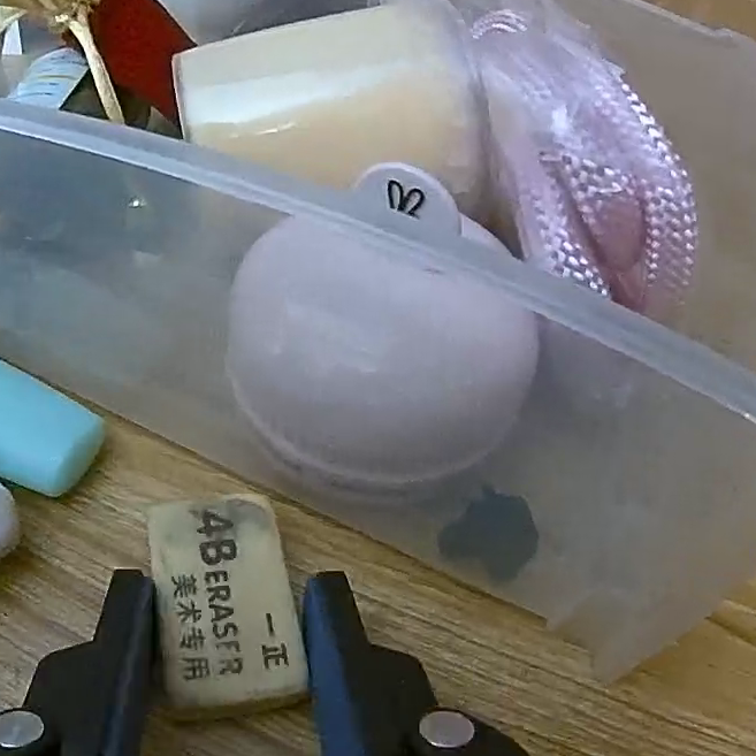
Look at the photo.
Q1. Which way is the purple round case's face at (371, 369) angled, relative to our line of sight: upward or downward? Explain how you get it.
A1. Normal (right, down, forward): [-0.41, 0.70, -0.59]
Result: down

